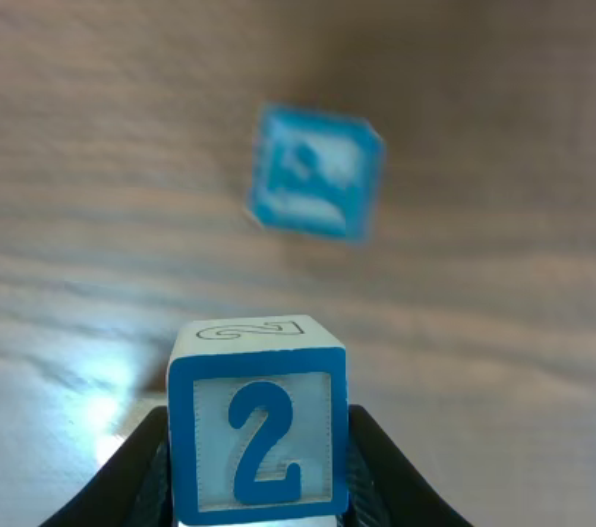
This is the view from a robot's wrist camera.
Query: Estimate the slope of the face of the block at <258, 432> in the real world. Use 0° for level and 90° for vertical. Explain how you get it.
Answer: Normal (right, down, forward): (0.19, -0.02, -0.98)
Up: (0.05, 0.16, -0.99)
Result: 13 degrees
